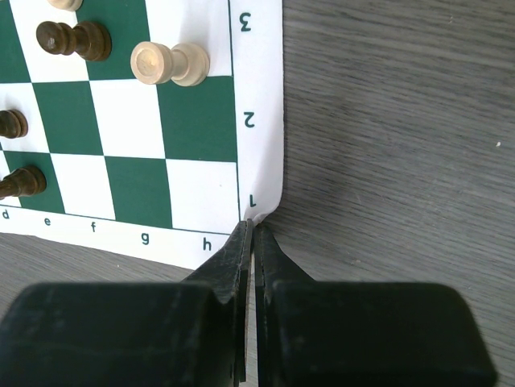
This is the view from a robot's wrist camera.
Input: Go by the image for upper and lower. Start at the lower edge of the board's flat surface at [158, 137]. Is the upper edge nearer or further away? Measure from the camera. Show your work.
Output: Normal (right, down, forward): (-0.28, 0.34, -0.90)
Result: nearer
